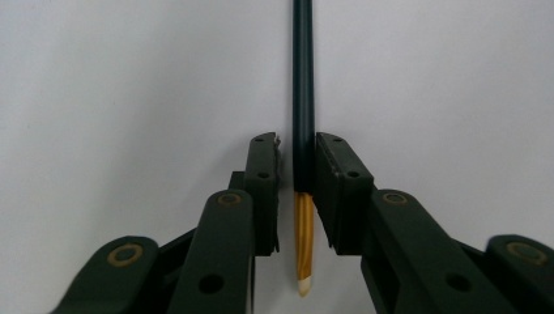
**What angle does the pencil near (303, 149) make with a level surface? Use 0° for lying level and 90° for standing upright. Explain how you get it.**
Ends: upper (302, 0); lower (304, 296)
Axis, lower to upper (right, down, forward): x=-0.01, y=-1.00, z=-0.09
Up: x=0.05, y=0.12, z=-0.99
Result: 2 degrees.

